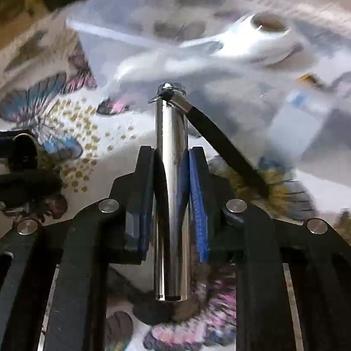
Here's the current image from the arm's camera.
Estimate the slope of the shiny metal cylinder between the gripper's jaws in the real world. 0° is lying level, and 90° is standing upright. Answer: 11 deg.
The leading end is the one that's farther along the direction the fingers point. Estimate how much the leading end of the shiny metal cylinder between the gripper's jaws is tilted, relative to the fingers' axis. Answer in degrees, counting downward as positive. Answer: -45
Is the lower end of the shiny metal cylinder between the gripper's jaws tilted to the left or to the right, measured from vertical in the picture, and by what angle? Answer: To the right by 1 deg.
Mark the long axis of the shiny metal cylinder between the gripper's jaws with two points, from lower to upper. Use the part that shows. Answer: (174,301) and (171,98)
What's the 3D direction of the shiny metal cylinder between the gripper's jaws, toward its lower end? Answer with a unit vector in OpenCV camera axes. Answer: [0.02, 0.98, -0.21]
